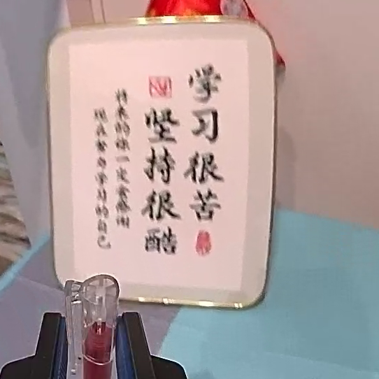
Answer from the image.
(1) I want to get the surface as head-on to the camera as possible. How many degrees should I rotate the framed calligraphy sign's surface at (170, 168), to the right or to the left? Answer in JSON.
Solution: {"turn": "right", "degrees": 6}
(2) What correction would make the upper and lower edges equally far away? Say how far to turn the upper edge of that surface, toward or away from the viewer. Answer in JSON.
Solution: {"turn": "away", "degrees": 6}
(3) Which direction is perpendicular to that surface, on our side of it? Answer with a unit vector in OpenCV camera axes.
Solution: [-0.07, 0.15, -0.99]
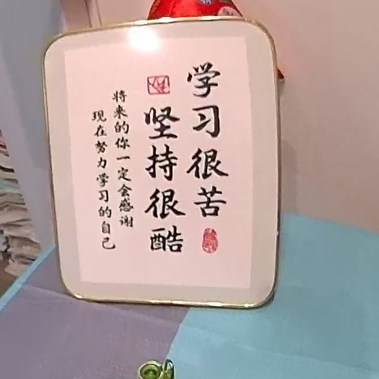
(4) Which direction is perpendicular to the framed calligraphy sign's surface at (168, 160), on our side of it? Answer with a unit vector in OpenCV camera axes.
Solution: [-0.08, 0.09, -0.99]
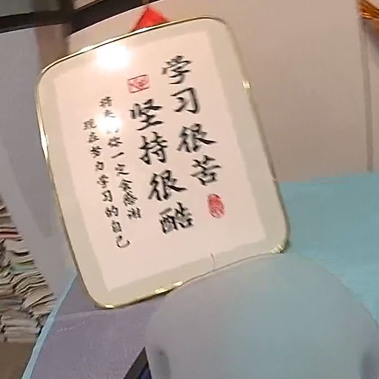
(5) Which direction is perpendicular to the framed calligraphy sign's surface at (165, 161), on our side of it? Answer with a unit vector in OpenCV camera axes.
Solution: [0.00, -0.07, -1.00]
